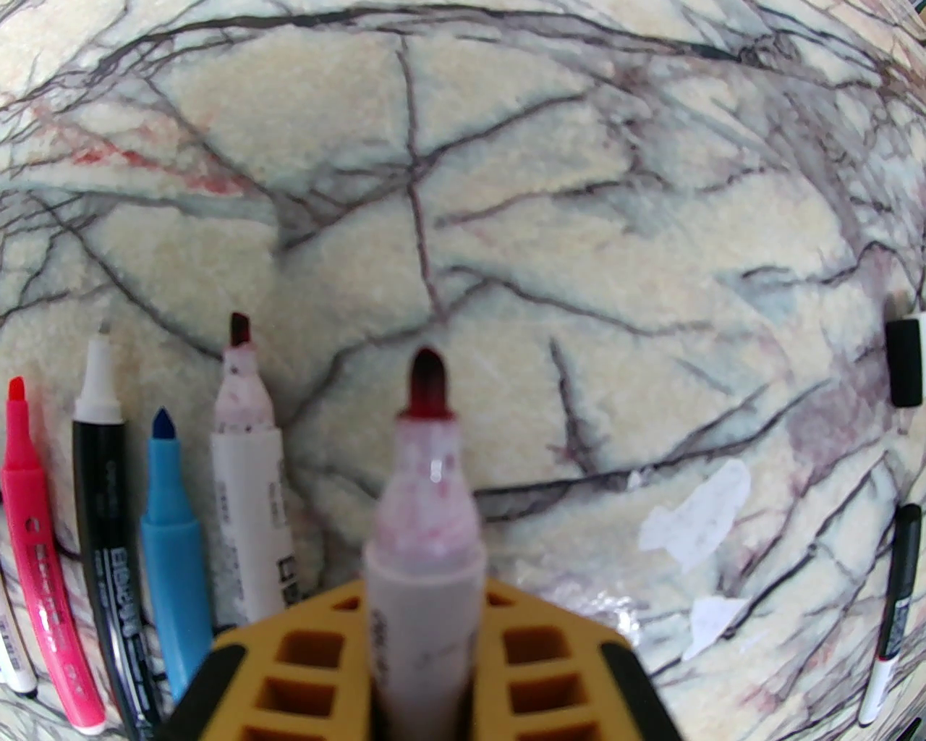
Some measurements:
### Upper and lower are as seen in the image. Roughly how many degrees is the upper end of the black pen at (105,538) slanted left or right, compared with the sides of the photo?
Left by 6°

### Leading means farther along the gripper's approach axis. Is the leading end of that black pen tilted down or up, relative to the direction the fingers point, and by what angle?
Up by 58°

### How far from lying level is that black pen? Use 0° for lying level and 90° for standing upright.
1°

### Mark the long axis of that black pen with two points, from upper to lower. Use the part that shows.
(106,325) and (150,740)

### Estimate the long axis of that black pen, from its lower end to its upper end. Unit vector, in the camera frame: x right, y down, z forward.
[0.04, -1.00, 0.05]

